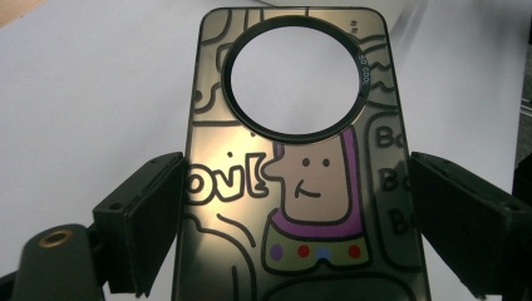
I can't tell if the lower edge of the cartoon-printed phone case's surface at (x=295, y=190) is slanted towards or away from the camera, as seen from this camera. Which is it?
Towards.
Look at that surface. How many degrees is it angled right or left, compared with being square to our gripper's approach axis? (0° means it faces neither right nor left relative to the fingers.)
2 deg left.
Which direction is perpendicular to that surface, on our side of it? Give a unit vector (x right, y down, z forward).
(-0.03, -0.35, -0.94)
